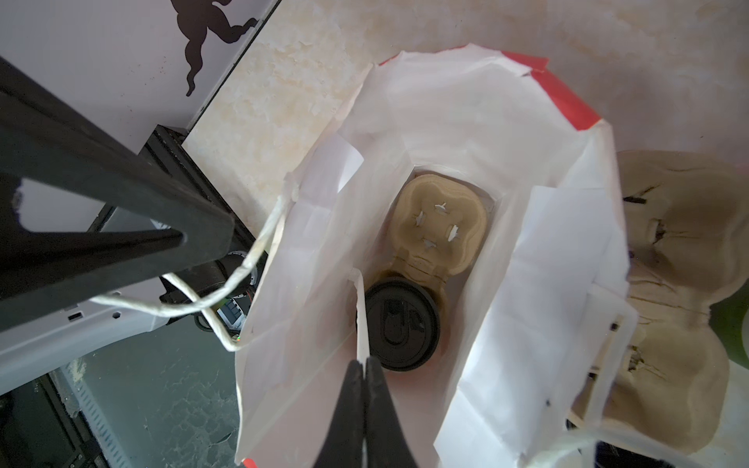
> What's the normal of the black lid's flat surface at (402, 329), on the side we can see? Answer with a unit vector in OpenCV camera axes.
(-0.15, 0.02, -0.99)
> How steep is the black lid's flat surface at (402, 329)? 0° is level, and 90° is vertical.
4°.
